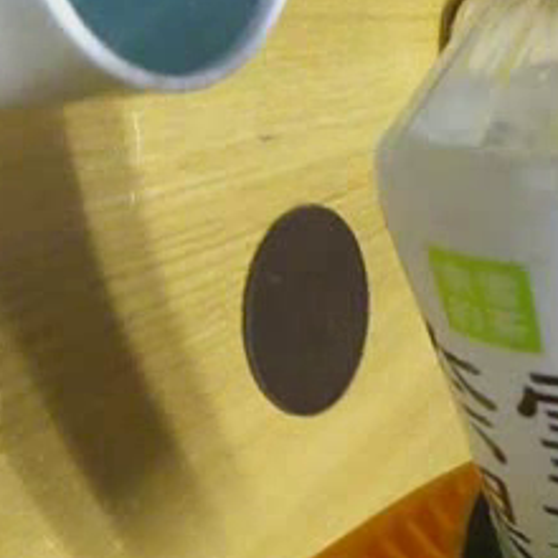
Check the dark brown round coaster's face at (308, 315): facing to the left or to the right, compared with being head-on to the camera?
right

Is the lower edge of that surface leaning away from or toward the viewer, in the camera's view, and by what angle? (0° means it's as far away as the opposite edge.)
4° away

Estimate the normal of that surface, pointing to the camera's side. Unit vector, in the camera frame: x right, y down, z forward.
(0.82, 0.02, -0.57)

